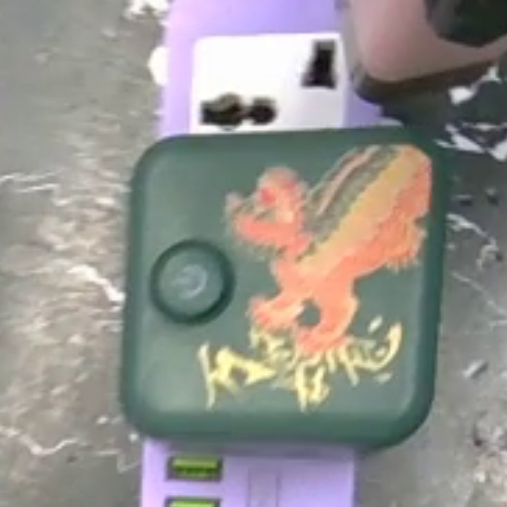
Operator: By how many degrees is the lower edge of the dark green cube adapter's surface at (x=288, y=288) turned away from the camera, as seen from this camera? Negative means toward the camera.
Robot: -10
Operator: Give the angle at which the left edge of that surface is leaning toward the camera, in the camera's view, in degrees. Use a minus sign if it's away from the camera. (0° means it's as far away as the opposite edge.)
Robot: 0
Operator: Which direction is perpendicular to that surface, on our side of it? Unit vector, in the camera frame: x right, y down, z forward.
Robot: x=-0.02, y=-0.20, z=-0.98
